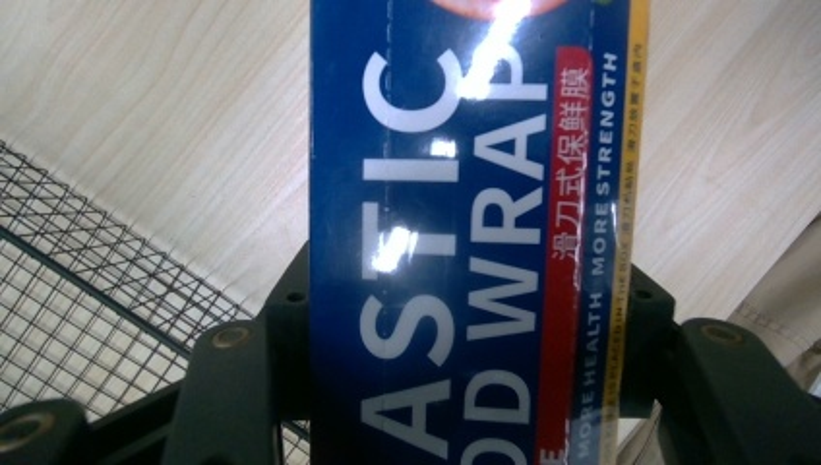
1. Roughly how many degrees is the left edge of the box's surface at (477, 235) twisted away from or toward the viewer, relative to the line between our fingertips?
1° away.
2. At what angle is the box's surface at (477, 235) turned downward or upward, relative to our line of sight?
7° down.
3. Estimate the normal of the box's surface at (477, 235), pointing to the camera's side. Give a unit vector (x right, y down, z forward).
(-0.02, 0.12, -0.99)
